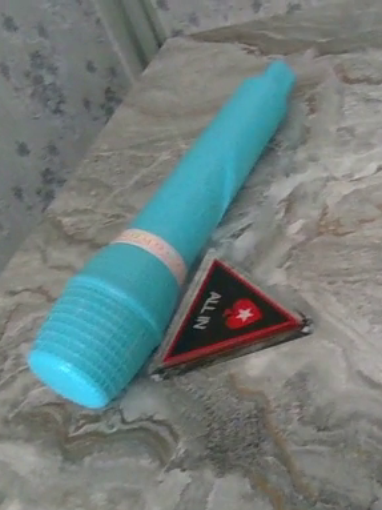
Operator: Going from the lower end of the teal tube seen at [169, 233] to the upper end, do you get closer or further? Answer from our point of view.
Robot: further
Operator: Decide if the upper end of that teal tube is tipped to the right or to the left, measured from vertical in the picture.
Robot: right
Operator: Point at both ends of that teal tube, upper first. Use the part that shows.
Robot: [287, 65] and [57, 393]
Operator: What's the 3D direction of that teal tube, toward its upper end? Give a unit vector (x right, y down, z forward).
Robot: x=0.44, y=-0.68, z=0.59
